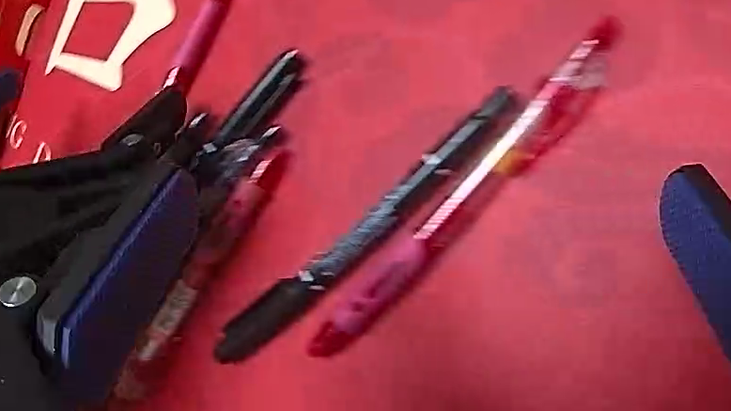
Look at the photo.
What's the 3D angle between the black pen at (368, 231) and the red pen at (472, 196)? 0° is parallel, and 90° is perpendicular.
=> 4 deg
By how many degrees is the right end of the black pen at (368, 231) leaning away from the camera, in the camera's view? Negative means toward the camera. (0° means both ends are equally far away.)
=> -18
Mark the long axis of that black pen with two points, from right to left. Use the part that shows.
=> (513, 93) and (218, 359)
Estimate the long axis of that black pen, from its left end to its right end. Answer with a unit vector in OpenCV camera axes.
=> (0.71, -0.67, -0.24)
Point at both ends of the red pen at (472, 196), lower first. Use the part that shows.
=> (311, 355) and (621, 25)
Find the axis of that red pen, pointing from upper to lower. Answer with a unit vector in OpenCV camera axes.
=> (-0.67, 0.71, 0.20)
